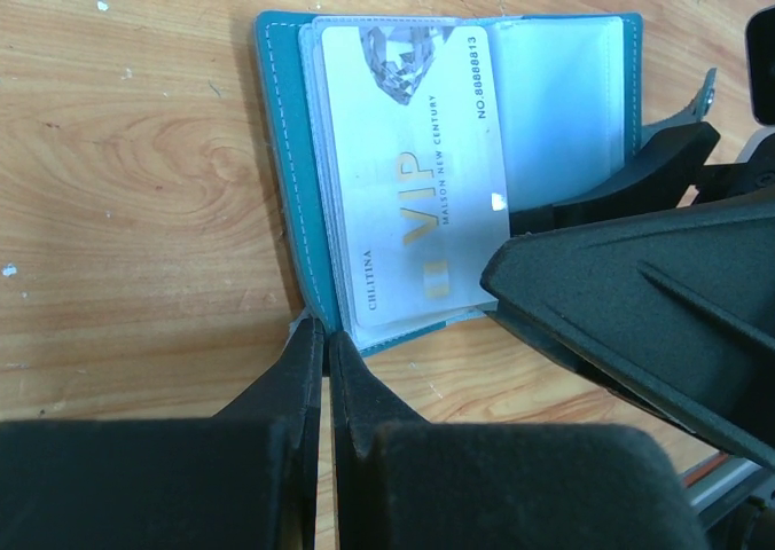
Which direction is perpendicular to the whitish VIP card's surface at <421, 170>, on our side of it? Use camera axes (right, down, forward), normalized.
(0.44, 0.10, -0.89)
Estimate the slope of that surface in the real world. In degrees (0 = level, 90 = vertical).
13 degrees
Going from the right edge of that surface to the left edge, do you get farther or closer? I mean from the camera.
closer
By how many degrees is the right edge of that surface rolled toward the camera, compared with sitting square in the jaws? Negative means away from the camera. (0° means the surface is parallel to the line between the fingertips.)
-21
